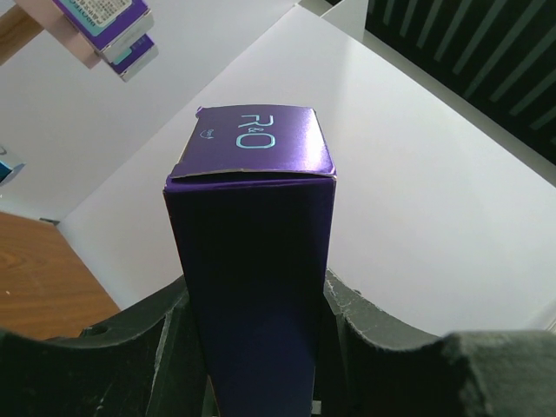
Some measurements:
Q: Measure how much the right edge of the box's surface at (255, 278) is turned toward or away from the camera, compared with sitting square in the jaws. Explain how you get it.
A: Normal (right, down, forward): (0.07, 0.54, -0.84)
Line between the fingertips: (1.00, 0.00, 0.00)
Result: 4 degrees away
